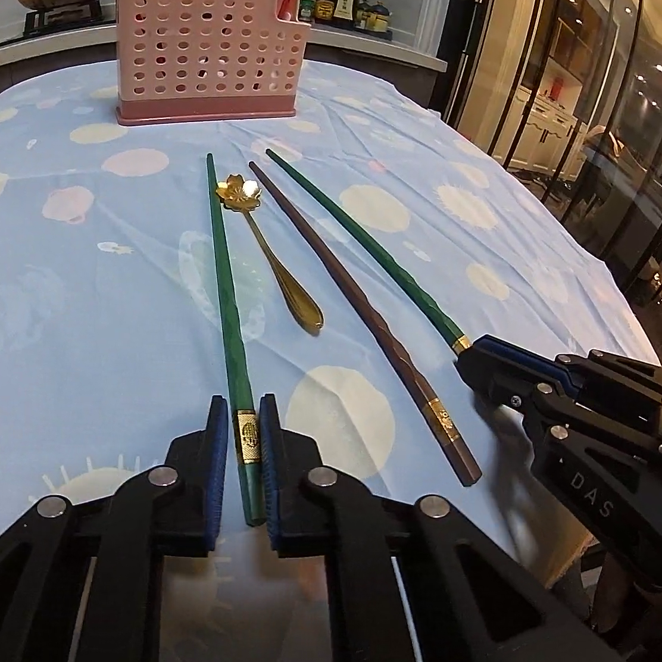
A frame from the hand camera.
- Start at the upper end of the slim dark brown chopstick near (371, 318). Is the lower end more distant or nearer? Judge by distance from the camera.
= nearer
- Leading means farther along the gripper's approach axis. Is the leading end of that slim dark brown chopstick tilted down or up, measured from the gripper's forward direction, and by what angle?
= up by 35 degrees
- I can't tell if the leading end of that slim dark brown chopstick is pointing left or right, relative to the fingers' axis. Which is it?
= left
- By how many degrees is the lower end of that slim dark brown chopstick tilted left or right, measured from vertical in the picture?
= right by 35 degrees
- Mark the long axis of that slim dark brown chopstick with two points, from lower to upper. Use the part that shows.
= (474, 483) and (250, 162)
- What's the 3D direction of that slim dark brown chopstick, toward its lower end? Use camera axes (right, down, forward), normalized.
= x=0.48, y=0.75, z=-0.45
